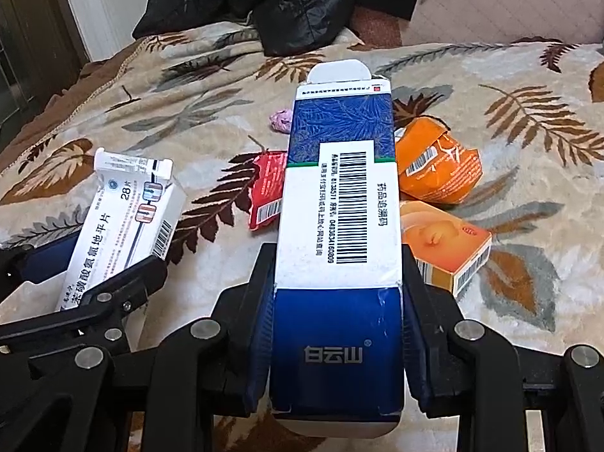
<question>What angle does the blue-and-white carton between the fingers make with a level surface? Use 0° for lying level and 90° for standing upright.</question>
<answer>21 degrees</answer>
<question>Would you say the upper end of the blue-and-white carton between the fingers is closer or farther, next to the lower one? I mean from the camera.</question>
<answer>farther</answer>
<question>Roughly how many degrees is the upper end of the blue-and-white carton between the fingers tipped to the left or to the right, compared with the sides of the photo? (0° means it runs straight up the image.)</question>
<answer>right by 2 degrees</answer>
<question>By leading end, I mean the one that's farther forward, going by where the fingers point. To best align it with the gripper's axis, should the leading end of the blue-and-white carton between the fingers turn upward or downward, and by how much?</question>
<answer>turn it down by 42 degrees</answer>
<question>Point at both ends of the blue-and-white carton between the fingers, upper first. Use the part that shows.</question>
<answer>(x=344, y=60) and (x=333, y=436)</answer>
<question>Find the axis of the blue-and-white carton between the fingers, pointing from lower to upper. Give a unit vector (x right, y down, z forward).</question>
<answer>[0.07, -0.92, 0.38]</answer>
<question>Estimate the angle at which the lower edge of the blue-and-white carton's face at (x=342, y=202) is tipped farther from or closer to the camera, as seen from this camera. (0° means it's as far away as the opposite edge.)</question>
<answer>closer by 29 degrees</answer>
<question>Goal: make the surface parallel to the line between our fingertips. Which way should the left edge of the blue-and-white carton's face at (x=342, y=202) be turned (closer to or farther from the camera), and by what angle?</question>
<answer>turn it closer to the camera by 8 degrees</answer>
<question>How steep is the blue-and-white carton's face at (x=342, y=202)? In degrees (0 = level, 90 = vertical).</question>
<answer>19 degrees</answer>
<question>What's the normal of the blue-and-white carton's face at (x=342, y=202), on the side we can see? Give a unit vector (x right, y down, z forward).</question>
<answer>[-0.20, -0.43, -0.88]</answer>
